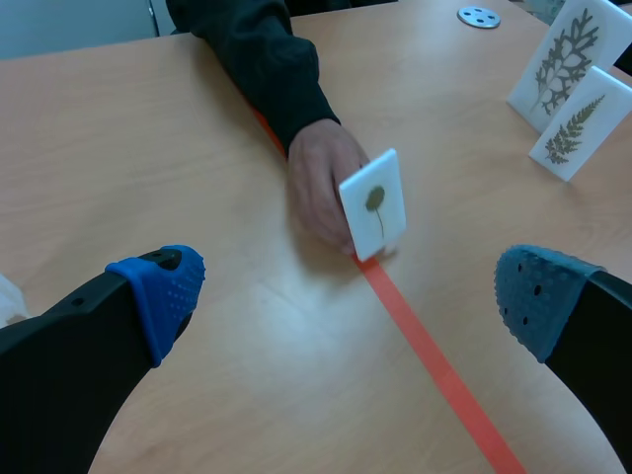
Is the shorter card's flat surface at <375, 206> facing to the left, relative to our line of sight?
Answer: No.
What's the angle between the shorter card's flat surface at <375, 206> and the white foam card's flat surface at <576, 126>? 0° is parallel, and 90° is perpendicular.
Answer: 85°.
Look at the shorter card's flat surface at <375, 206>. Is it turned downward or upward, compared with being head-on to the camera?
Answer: Downward.
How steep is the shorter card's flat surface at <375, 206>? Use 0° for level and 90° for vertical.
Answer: 66°.
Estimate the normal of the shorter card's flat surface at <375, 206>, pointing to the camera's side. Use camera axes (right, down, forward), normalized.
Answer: [0.56, 0.40, -0.73]
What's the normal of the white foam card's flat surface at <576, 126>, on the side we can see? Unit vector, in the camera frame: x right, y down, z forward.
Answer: [-0.77, 0.41, -0.49]
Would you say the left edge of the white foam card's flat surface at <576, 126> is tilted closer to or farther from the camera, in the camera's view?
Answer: Farther from the camera.
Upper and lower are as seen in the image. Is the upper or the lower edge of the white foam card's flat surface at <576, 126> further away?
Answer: The lower edge.
